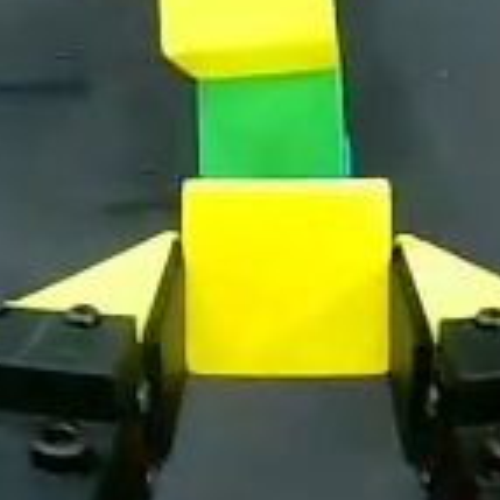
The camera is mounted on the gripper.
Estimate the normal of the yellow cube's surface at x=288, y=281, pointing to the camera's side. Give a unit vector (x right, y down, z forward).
x=-0.07, y=0.08, z=-0.99

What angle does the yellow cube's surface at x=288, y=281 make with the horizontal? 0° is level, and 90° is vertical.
4°.

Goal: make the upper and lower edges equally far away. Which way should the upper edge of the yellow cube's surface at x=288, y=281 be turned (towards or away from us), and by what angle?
Turn it away from us by 7°.

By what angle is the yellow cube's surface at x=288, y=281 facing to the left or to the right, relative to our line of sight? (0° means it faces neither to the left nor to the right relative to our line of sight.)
Left by 1°.

